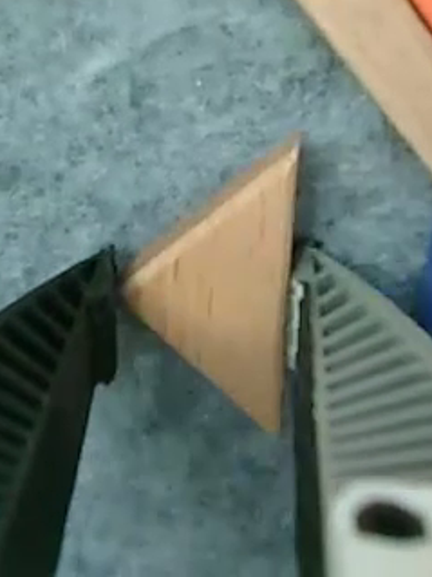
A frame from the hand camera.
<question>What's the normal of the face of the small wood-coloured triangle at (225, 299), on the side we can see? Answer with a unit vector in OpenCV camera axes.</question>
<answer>[-0.01, 0.54, -0.84]</answer>
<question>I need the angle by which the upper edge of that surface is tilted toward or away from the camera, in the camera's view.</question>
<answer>33 degrees toward</answer>
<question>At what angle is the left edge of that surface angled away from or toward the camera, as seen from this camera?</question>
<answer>0 degrees</answer>
